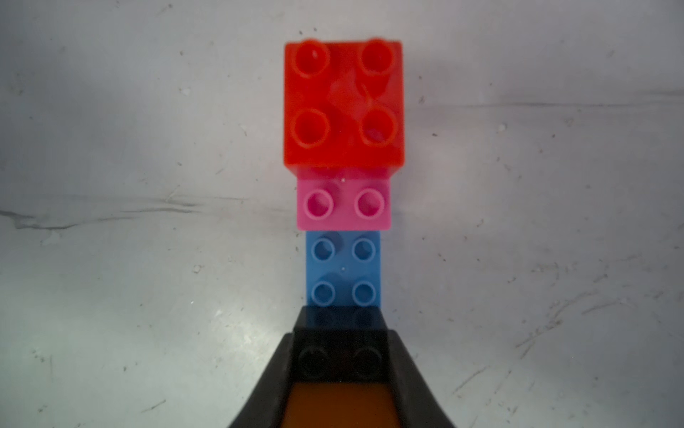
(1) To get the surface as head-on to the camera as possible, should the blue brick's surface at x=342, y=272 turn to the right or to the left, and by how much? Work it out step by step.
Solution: Normal (right, down, forward): [-0.03, -0.01, -1.00]
Result: Turn it to the right by 2°.
